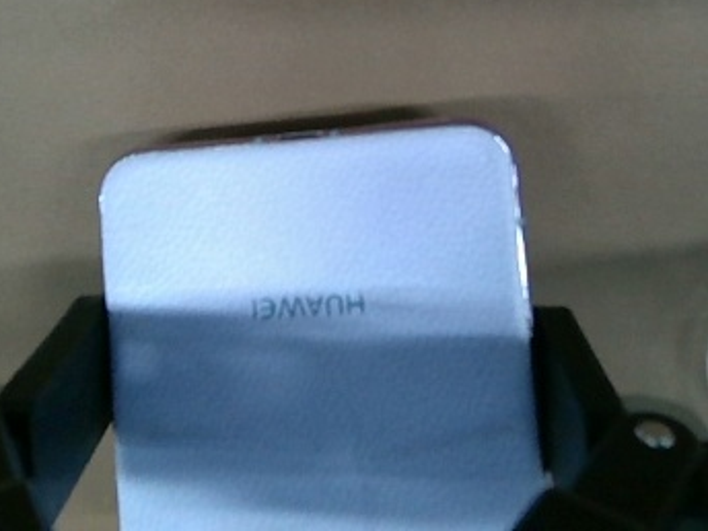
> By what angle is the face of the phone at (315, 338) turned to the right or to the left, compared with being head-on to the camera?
8 degrees left
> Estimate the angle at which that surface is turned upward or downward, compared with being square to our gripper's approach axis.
11 degrees up
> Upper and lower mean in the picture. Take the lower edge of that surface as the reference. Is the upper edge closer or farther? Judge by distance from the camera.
closer
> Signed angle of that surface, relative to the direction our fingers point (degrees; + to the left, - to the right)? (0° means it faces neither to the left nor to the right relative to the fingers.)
3
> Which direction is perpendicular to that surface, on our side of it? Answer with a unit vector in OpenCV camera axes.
[-0.09, 0.19, -0.98]
